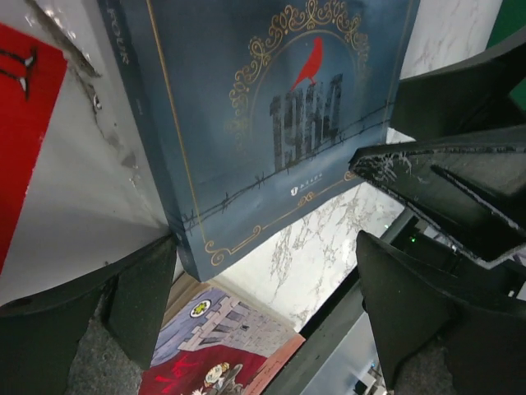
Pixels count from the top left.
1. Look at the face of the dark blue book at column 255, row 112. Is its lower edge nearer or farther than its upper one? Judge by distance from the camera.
farther
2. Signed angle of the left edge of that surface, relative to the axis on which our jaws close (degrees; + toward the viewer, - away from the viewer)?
40
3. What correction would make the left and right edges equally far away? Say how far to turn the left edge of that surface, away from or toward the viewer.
turn it 40 degrees away from the viewer
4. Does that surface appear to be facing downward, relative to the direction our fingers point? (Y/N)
N
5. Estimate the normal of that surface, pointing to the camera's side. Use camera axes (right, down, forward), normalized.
(0.63, 0.45, -0.63)
